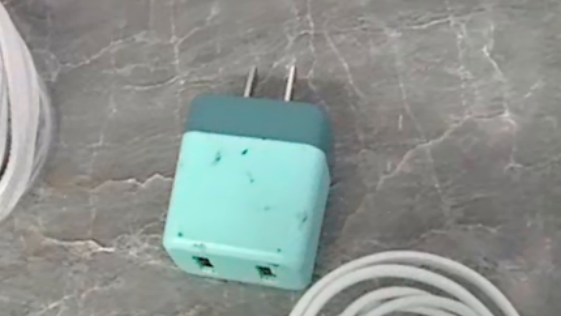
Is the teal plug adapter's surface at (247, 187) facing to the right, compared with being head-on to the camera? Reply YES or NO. NO
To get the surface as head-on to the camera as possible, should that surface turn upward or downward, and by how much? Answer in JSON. {"turn": "down", "degrees": 22}
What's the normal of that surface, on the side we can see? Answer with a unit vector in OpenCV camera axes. x=-0.12, y=-0.40, z=-0.91
